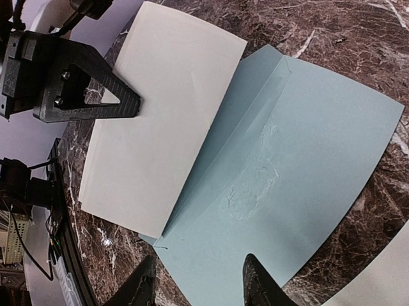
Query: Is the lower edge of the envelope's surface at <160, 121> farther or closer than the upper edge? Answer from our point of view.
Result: farther
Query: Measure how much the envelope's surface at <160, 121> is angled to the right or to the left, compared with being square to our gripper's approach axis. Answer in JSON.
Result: {"direction": "right", "degrees": 3}
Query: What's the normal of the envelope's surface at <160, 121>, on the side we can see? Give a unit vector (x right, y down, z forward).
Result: x=0.08, y=0.29, z=-0.95
